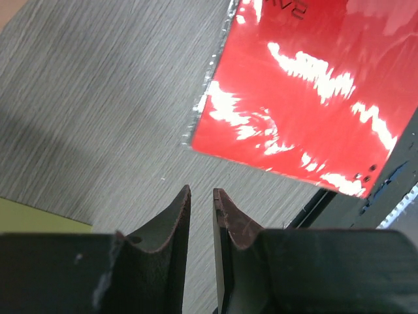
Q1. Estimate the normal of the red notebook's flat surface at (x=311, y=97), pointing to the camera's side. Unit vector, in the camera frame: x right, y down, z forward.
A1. (0.20, 0.36, -0.91)

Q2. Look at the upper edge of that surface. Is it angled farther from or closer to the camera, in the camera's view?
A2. Closer to the camera

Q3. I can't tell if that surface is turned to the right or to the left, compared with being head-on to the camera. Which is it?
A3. To the right

